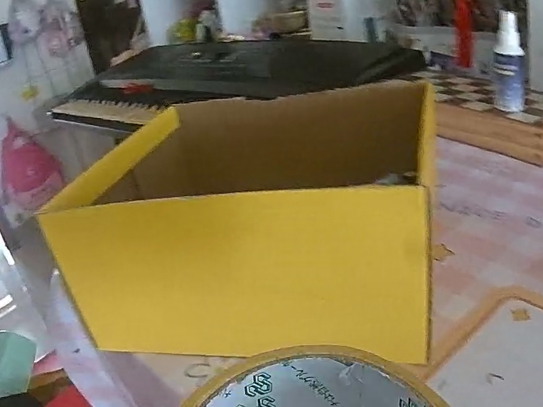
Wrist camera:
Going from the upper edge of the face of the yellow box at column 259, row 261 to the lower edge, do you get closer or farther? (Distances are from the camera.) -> Farther
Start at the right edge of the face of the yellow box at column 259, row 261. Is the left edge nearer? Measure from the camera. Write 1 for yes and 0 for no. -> 0
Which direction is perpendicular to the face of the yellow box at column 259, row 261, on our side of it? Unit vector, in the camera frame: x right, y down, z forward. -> (-0.26, 0.47, -0.84)
